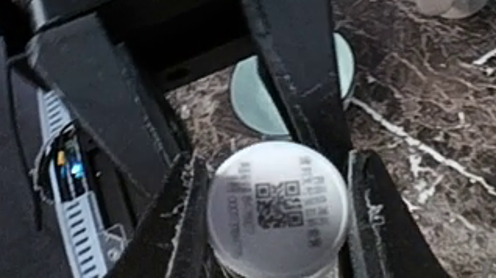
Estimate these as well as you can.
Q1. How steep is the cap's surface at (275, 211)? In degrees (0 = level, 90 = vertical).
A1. 21 deg

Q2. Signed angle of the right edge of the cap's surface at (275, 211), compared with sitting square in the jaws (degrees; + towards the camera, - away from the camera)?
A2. 3

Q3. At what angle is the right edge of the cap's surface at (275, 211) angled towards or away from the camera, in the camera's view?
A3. towards by 4 deg

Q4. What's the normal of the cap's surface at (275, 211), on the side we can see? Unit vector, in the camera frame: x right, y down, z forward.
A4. (-0.11, -0.23, -0.97)

